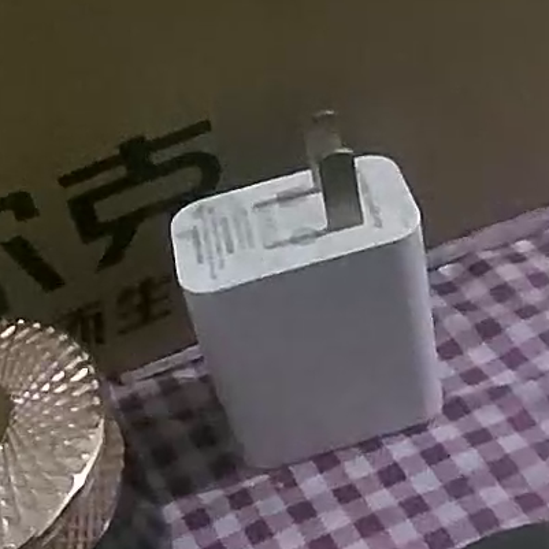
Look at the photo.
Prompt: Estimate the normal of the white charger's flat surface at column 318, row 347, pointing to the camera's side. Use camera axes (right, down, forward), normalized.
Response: (0.16, 0.60, -0.78)

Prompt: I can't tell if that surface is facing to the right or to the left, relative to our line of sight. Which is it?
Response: to the right

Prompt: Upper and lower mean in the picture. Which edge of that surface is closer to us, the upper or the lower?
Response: the upper edge

